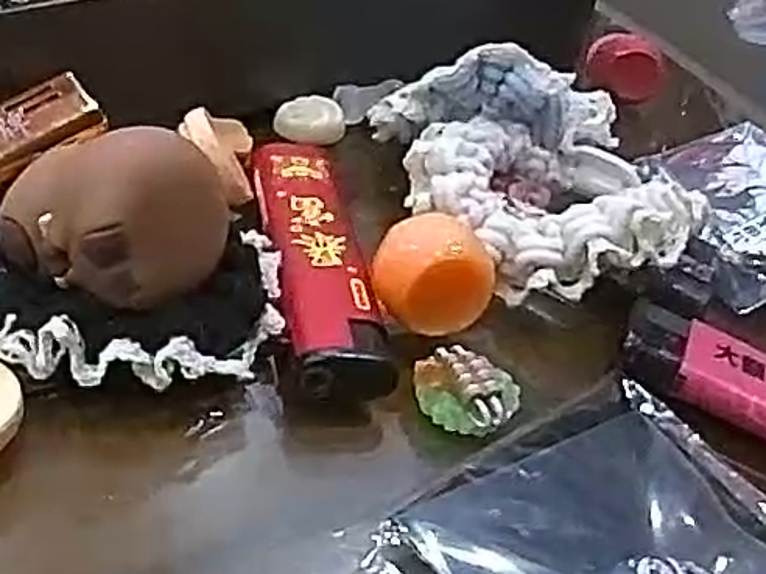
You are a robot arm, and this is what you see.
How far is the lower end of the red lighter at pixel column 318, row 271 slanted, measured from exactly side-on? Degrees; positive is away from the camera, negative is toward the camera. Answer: -52
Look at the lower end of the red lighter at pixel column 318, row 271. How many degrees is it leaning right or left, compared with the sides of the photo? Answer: 15 degrees right
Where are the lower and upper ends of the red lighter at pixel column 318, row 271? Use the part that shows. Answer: column 353, row 405 and column 281, row 139
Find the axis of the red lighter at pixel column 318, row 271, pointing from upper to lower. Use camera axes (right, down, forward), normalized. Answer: (0.21, 0.62, -0.75)
